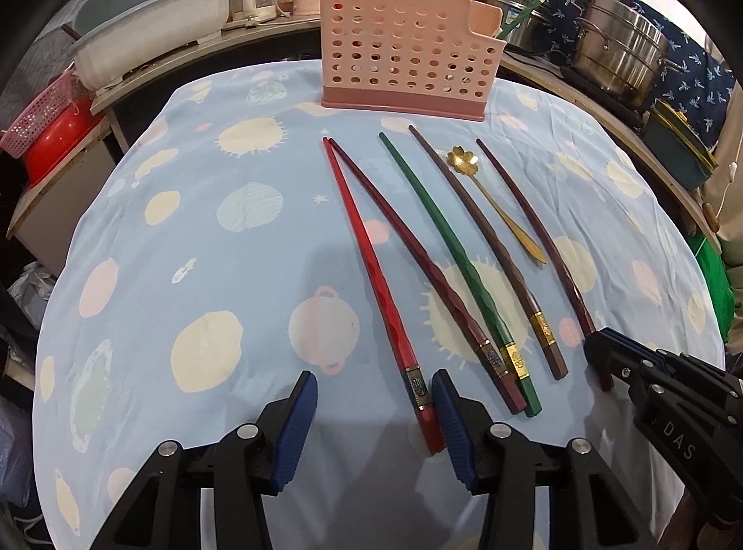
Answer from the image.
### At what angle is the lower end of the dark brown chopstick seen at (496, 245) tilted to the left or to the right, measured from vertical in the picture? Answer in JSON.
{"direction": "right", "degrees": 31}

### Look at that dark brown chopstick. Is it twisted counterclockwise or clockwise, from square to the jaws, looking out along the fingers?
CCW

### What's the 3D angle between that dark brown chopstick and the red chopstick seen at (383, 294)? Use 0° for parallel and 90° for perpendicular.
1 deg

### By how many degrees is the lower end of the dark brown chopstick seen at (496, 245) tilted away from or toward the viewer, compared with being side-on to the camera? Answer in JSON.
{"direction": "toward", "degrees": 33}

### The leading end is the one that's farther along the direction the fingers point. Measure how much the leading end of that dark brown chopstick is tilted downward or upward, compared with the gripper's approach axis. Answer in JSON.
{"direction": "up", "degrees": 48}

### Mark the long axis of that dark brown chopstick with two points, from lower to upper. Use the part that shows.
(562, 377) and (409, 126)

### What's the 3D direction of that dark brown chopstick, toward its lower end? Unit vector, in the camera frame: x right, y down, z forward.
[0.29, 0.81, -0.51]

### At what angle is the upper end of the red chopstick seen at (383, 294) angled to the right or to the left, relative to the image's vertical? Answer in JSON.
{"direction": "left", "degrees": 20}

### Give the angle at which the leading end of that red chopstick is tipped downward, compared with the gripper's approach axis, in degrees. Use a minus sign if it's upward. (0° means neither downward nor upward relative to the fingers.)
-47

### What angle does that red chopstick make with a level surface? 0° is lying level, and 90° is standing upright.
1 deg

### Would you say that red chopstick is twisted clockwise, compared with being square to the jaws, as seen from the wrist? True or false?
false

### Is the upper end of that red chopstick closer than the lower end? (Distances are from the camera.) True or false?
false

